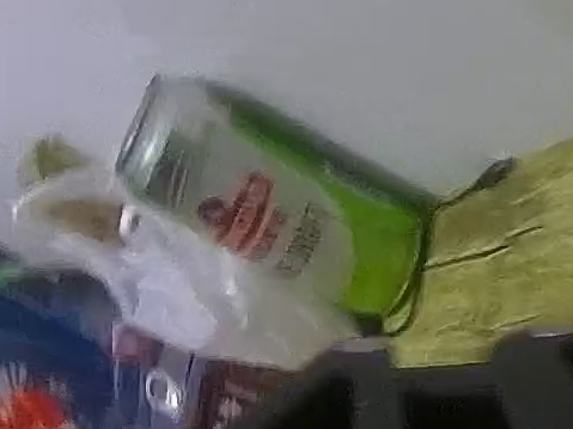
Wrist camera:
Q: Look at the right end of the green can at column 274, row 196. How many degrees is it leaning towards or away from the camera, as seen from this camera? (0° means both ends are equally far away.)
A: 14 deg away from the camera.
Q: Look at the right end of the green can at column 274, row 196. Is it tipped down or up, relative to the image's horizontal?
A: Down.
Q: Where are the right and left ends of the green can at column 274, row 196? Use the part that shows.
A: column 419, row 271 and column 136, row 113
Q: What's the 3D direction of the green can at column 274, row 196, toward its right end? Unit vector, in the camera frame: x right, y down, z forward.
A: x=0.88, y=0.41, z=0.25
